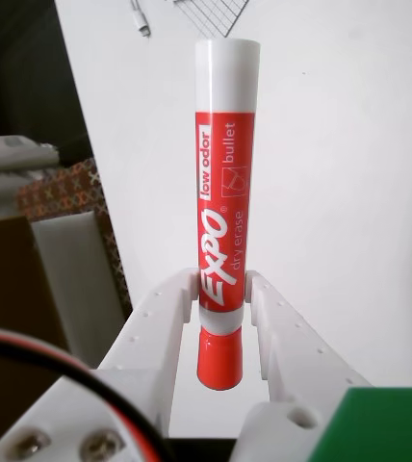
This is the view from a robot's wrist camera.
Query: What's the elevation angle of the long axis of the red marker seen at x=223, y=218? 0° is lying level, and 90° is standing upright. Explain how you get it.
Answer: Ends: upper x=226, y=38; lower x=220, y=389
Axis, lower to upper (right, down, forward): x=-0.01, y=-0.92, z=-0.39
Up: x=-0.63, y=0.24, z=-0.73
Result: 4 degrees.
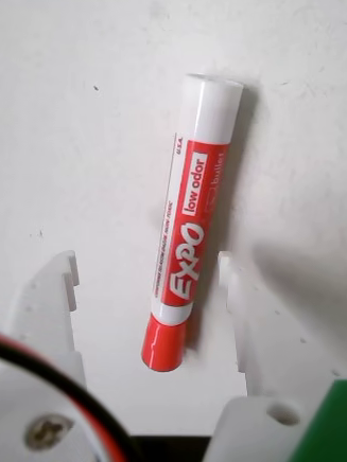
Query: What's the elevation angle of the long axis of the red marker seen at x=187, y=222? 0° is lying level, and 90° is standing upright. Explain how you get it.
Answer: Ends: lower x=158, y=370; upper x=215, y=77
Axis, upper to lower (right, down, forward): x=-0.15, y=0.86, z=0.48
Up: x=-0.44, y=0.38, z=-0.82
Result: 0 degrees.
